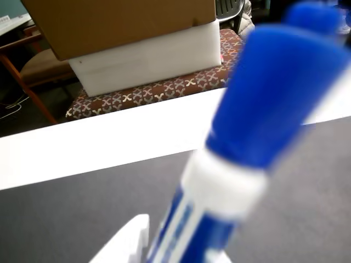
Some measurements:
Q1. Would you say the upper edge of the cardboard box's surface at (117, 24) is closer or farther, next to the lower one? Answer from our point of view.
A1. Closer.

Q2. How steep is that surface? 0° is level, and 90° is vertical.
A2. 90 degrees.

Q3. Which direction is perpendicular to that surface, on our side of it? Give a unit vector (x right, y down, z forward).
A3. (0.07, 0.67, -0.74)

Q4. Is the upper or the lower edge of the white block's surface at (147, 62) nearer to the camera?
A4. Upper.

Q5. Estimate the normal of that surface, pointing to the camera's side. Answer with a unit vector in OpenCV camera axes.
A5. (0.08, 0.68, -0.73)

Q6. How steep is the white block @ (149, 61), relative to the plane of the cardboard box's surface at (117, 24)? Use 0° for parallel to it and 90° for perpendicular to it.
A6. 0 degrees.

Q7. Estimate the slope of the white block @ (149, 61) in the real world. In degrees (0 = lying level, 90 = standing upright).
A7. 2 degrees.

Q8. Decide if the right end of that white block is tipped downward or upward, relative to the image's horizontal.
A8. Up.

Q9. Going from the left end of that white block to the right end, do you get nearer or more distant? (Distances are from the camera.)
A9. Nearer.

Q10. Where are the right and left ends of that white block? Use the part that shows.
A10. (220, 41) and (77, 81)

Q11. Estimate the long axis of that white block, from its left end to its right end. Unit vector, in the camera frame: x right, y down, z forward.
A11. (0.97, -0.23, -0.10)

